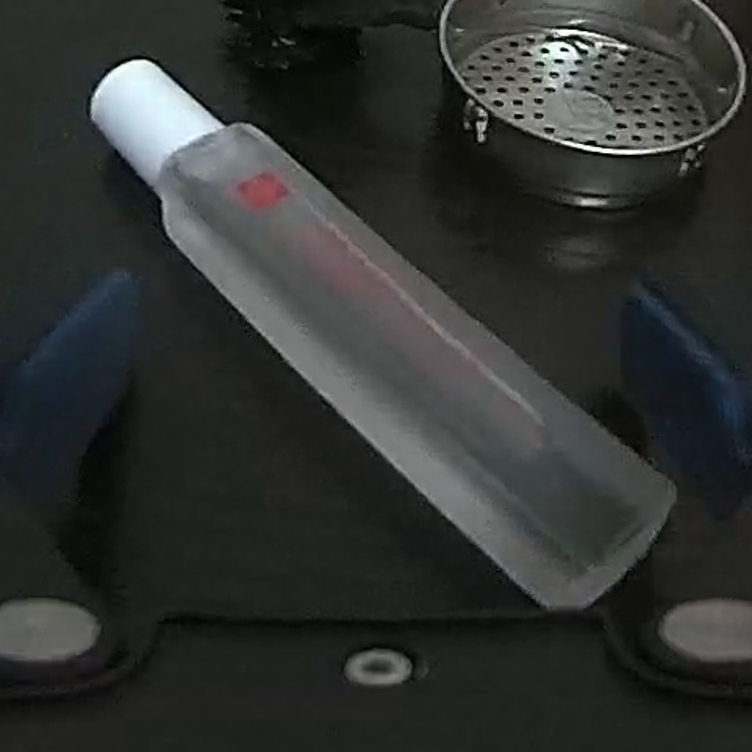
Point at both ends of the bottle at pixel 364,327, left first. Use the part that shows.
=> 106,76 and 631,566
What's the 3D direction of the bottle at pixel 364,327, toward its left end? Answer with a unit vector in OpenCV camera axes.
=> [-0.66, -0.64, 0.39]
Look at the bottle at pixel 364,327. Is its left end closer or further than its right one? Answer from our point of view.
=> further
